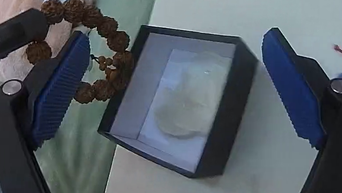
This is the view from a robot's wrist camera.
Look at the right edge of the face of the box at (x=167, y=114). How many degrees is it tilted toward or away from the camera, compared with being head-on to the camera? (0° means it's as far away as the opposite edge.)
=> 33° toward the camera
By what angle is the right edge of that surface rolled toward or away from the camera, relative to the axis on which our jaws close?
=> 31° toward the camera
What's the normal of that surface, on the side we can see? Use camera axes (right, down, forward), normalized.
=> [-0.53, -0.24, -0.81]
